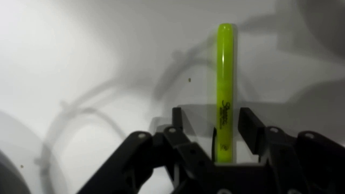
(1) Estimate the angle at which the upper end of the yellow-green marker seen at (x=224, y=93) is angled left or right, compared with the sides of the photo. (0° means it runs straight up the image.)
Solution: right by 1 degree
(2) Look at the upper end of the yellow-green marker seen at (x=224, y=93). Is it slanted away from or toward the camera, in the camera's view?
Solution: toward the camera
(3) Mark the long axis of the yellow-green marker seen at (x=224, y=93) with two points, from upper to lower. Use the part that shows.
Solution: (x=225, y=23) and (x=223, y=162)
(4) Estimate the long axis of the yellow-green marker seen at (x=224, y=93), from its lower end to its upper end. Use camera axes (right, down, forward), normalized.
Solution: x=-0.04, y=-0.98, z=-0.21
